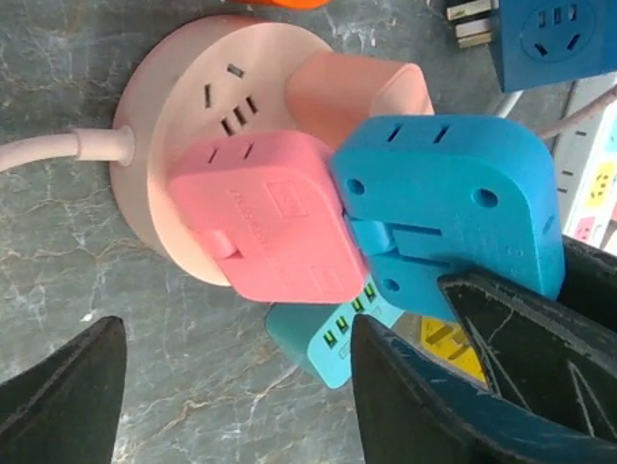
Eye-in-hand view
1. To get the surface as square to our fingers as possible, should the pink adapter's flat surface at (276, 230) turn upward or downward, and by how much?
turn it 1° upward
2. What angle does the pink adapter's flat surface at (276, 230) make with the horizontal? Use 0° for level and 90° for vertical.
66°
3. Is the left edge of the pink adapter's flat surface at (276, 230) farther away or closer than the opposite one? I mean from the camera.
farther away
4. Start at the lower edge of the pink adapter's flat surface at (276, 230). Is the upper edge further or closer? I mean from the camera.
closer
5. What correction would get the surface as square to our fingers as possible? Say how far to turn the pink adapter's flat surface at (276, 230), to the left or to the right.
turn it 24° to the right
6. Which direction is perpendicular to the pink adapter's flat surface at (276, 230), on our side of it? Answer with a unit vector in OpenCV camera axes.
(-0.33, 0.70, -0.63)
